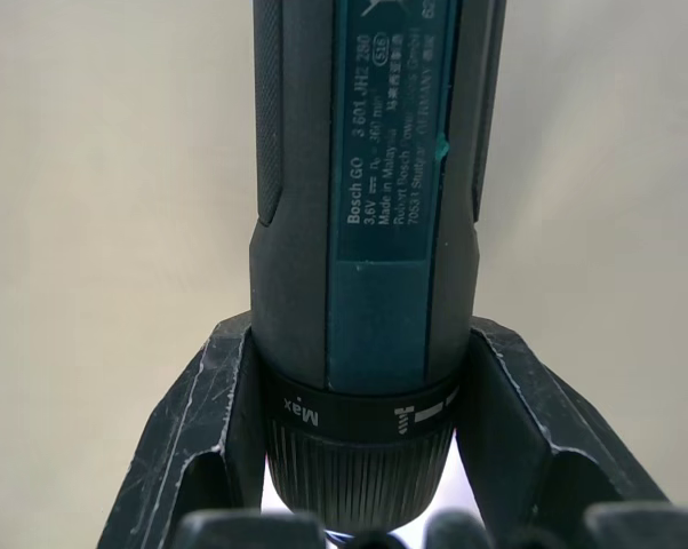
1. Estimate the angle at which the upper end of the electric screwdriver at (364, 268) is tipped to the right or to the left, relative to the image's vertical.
3° right
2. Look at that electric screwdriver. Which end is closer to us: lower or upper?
upper
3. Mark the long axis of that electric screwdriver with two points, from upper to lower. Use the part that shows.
(377, 0) and (349, 533)
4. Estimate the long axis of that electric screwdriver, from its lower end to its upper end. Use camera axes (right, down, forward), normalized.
x=0.04, y=-0.96, z=-0.29
